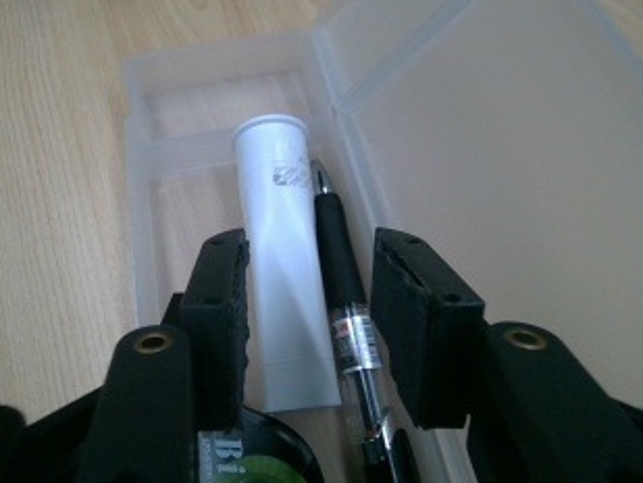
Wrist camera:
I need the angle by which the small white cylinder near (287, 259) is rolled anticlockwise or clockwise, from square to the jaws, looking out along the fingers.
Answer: 8 deg anticlockwise
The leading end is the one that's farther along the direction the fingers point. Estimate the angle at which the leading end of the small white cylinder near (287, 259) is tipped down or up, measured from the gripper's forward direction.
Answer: 56 deg up
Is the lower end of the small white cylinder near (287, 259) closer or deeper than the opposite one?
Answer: closer
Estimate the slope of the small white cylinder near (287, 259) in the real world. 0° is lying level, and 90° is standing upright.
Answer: 9 deg
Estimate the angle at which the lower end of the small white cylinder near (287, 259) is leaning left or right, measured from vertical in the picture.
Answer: 7 deg right
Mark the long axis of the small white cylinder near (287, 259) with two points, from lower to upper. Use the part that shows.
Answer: (305, 408) and (269, 115)
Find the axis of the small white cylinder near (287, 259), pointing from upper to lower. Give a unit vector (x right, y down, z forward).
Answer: (0.14, 0.96, -0.25)
